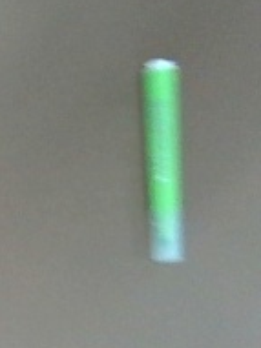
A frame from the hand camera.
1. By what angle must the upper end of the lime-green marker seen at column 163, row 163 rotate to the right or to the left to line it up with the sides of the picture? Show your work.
Ends: upper column 159, row 58; lower column 168, row 262
Result: turn it right by 3 degrees
